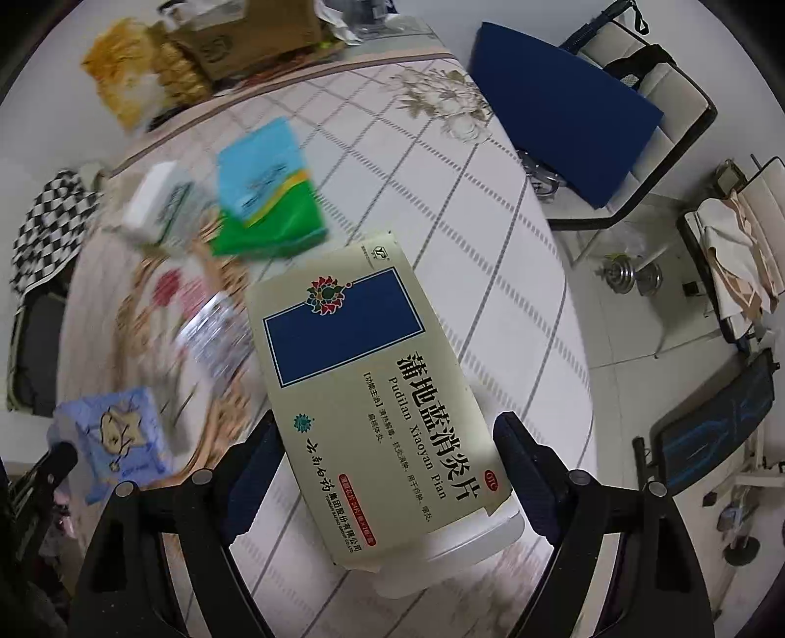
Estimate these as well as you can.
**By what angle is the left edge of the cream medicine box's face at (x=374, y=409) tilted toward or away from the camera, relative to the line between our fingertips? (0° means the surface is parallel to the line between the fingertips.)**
Away from the camera by 2°

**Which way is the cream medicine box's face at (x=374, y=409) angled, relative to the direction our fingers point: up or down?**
Up

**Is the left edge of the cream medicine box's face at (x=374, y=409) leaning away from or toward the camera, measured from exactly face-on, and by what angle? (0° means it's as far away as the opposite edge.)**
Away from the camera by 5°

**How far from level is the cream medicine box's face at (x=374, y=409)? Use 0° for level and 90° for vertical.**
8°

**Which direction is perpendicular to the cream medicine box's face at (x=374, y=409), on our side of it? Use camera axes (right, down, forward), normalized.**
(-0.02, -0.40, -0.92)

